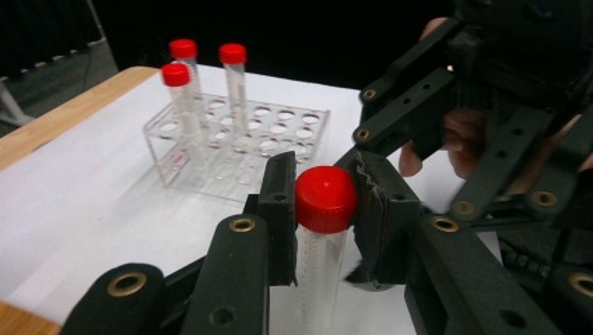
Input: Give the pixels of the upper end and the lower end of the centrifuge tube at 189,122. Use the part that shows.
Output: 172,63 and 205,176
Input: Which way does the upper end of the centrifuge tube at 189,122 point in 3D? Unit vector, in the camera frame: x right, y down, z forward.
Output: (-0.01, -0.74, -0.67)
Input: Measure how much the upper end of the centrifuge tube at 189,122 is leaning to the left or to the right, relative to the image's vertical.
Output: left by 16°
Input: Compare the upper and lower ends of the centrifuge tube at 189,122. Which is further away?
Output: lower
